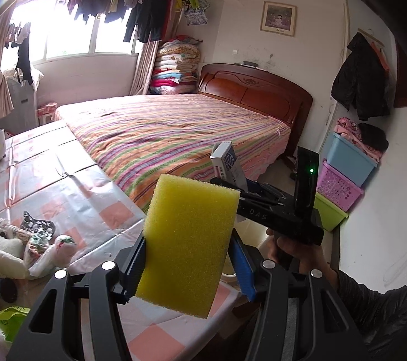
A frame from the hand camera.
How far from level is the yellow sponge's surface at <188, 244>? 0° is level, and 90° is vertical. 41°
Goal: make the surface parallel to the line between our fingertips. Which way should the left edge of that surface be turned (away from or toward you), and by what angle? turn it toward me by 5°
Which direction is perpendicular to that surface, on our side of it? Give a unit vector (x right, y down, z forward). x=0.01, y=-0.27, z=-0.96
